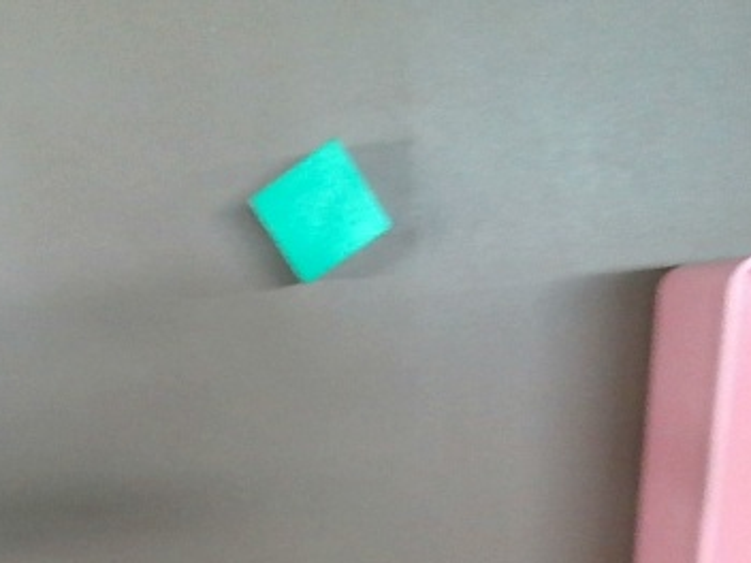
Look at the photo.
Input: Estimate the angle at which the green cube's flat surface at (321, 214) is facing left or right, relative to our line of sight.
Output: 0°
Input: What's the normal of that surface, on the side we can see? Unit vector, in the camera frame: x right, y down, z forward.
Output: [0.07, 0.06, -1.00]
